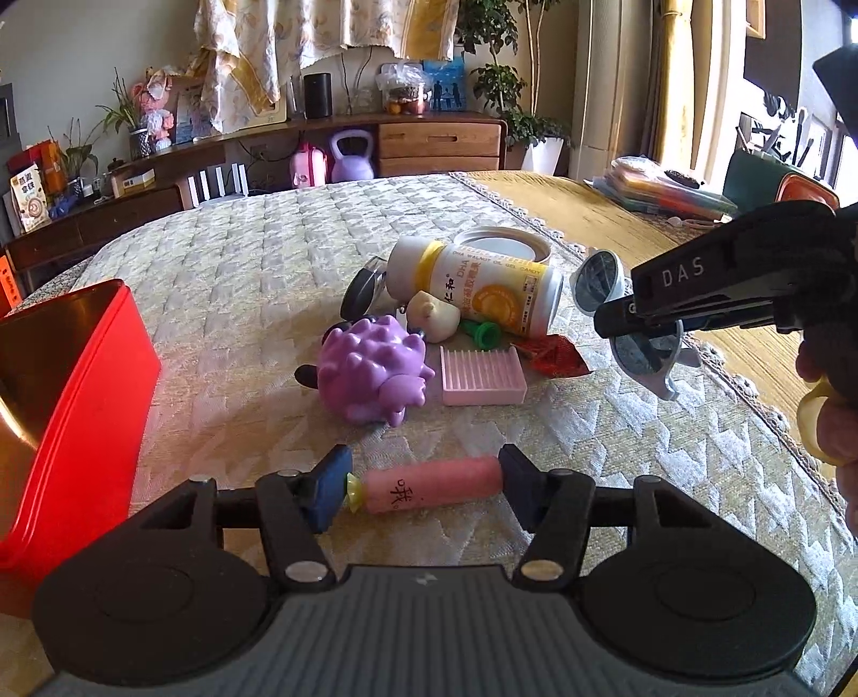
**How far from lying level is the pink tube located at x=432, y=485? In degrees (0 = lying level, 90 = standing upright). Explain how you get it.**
Ends: left x=362, y=493; right x=501, y=474
Axis, right to left (right, down, forward): [-0.99, 0.12, -0.08]
Up: [0.01, -0.78, -0.62]
Result: 3 degrees

